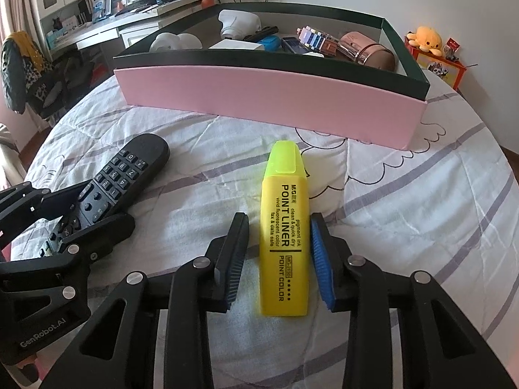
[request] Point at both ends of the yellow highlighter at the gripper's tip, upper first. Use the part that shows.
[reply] x=285, y=140 and x=284, y=316
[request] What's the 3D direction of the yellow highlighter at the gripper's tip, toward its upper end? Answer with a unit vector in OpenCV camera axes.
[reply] [0.06, -0.89, 0.45]
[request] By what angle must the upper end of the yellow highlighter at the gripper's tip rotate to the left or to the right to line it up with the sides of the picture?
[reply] 0 degrees
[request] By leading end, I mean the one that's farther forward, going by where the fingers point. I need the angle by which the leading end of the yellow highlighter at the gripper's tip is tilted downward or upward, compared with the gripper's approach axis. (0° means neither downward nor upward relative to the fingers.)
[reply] 40 degrees up
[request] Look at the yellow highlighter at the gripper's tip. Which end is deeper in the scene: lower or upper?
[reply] Upper
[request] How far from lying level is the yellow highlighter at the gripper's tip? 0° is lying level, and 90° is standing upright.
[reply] 6 degrees
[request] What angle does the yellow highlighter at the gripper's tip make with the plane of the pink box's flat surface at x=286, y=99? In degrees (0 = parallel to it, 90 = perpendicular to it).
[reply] 74 degrees
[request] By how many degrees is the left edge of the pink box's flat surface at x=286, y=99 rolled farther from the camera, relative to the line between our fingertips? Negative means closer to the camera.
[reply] 16
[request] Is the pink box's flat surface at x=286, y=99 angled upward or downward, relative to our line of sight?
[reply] Down
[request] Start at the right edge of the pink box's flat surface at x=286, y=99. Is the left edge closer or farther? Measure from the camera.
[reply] Farther
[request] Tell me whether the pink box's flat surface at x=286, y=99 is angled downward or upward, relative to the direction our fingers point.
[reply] Down
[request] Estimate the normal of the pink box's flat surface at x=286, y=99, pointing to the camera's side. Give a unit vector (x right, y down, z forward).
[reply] [-0.31, 0.79, -0.52]
